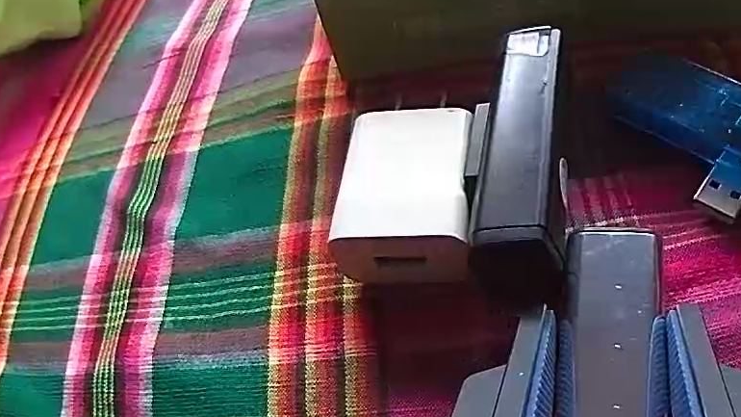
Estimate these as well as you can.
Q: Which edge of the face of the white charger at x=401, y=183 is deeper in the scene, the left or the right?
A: left
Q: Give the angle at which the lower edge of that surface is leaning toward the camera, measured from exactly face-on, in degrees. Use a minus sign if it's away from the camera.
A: 40
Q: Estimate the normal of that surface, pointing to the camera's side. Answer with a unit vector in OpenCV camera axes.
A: x=-0.30, y=-0.59, z=-0.75
